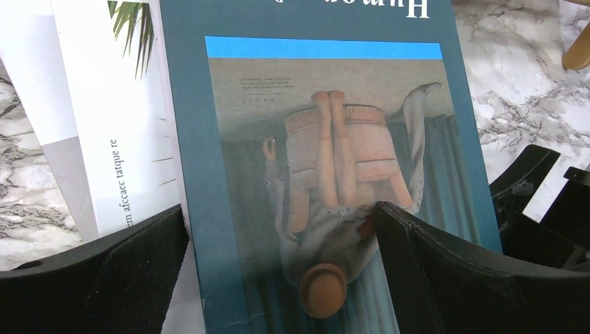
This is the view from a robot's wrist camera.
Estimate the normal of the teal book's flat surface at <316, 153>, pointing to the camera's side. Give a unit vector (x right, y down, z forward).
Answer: [0.32, -0.11, -0.94]
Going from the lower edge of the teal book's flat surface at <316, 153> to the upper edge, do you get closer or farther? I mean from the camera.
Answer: farther
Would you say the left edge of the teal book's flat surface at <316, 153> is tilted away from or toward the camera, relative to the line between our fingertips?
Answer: toward the camera
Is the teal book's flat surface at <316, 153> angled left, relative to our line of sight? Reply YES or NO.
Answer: NO
